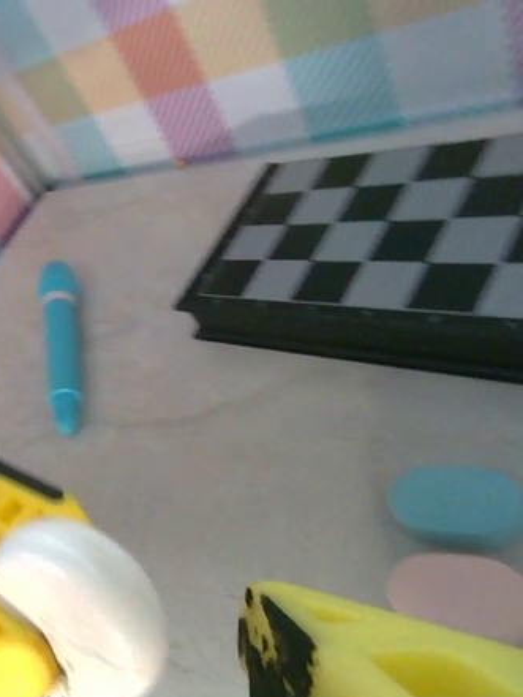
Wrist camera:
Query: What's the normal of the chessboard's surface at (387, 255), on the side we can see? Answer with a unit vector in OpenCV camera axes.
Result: [-0.35, -0.62, -0.70]
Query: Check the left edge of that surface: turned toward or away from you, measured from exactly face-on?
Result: away from me
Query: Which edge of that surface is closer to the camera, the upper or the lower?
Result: the lower edge
